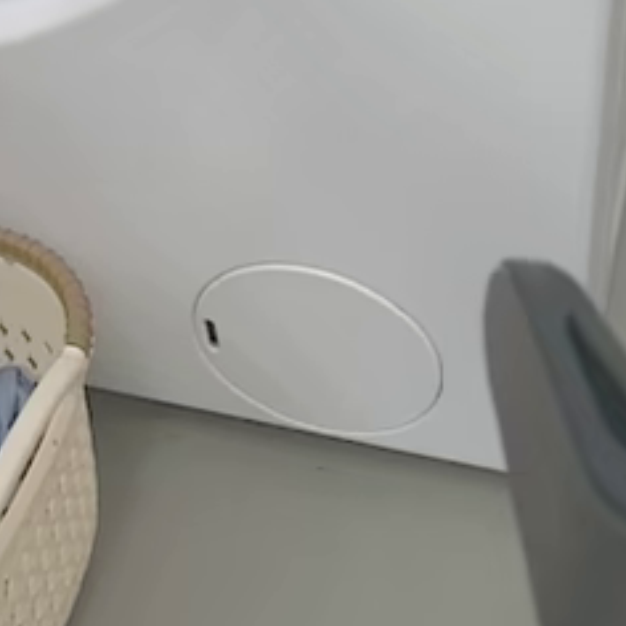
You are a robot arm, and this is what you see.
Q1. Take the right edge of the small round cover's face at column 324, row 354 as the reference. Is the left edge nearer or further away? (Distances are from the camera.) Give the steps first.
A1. Normal (right, down, forward): [-0.29, 0.72, -0.63]
Result: further away

